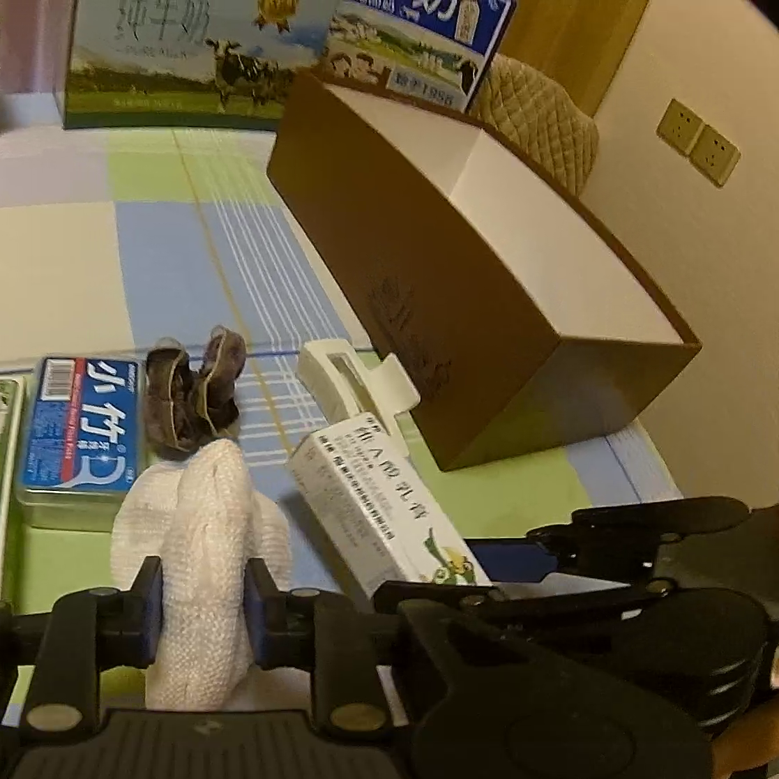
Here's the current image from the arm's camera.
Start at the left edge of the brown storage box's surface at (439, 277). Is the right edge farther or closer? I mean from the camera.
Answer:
Closer.
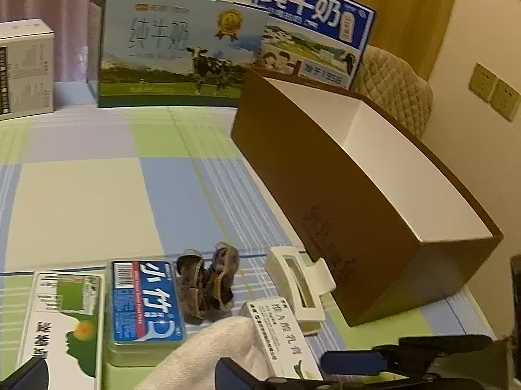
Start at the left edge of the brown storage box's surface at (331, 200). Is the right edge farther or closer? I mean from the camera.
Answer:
Closer.
